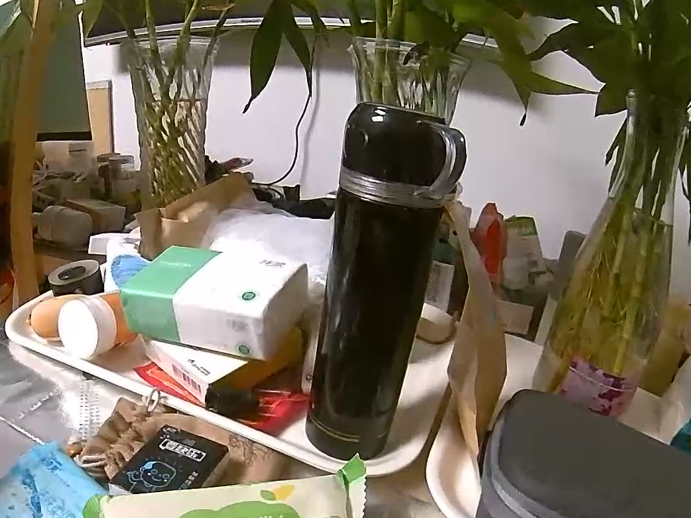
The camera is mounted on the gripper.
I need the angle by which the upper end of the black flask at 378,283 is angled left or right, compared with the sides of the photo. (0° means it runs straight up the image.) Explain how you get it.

Ends: upper 409,109; lower 337,458
Result: 12° right

